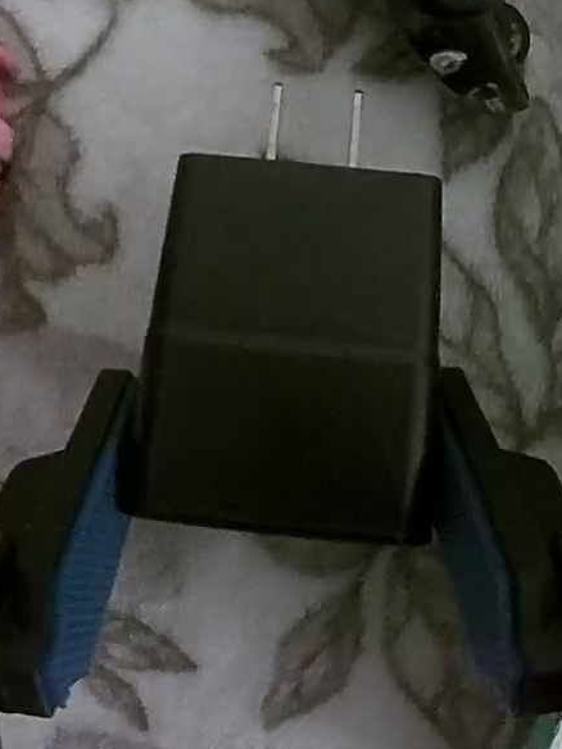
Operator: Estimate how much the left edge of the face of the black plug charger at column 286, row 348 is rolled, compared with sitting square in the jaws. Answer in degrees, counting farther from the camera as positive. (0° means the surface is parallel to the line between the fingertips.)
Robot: 2
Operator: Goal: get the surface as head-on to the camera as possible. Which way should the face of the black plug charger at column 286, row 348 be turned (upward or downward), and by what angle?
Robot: turn it down by 7°
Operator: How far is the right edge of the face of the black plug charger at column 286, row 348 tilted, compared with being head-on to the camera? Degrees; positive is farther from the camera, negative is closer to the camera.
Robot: -1
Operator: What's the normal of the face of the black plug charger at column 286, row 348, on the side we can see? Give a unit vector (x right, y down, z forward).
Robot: (-0.02, -0.10, -1.00)
